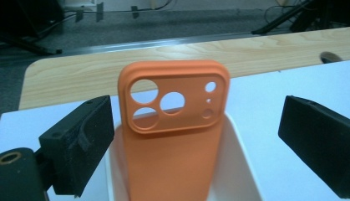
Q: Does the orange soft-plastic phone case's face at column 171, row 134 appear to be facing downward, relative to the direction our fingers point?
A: yes
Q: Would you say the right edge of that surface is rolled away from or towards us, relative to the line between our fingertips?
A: away from us
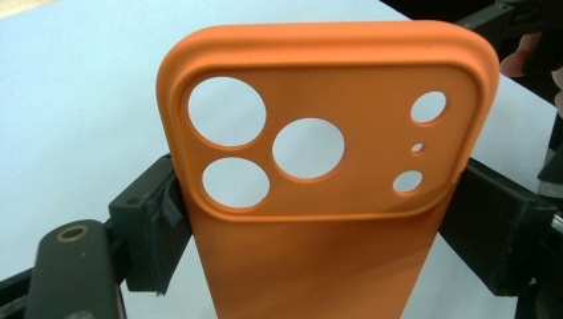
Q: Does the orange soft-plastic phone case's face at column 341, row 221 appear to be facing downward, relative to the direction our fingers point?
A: yes
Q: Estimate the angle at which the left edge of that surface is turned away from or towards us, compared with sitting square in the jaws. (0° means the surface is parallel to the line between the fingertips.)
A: 0 deg
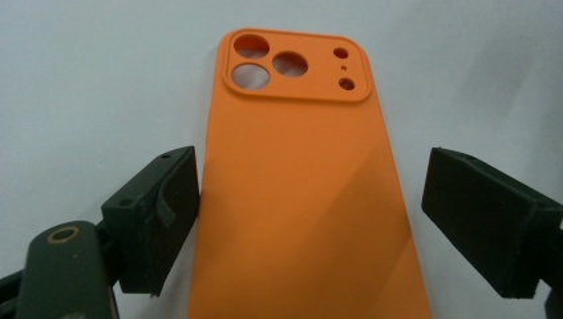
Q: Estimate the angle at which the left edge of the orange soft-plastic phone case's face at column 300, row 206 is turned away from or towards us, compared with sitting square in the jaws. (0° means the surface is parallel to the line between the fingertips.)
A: towards us by 6 deg
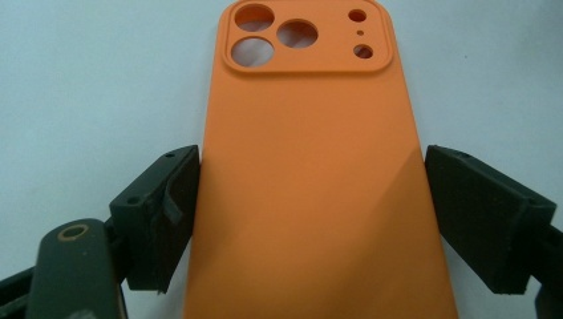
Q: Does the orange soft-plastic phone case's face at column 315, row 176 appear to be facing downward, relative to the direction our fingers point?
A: no
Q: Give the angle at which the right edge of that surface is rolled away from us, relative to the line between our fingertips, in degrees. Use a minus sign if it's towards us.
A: 0
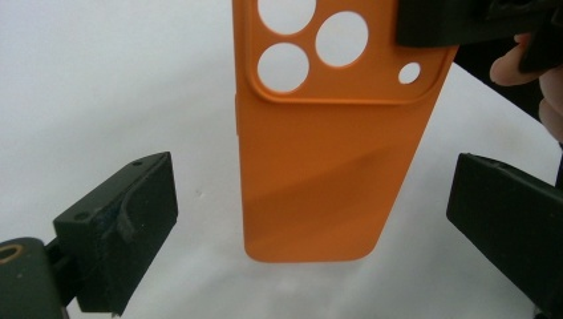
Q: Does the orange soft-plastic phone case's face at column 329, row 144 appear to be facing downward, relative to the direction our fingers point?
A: yes
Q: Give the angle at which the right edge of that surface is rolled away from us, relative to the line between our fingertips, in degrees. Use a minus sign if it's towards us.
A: 4
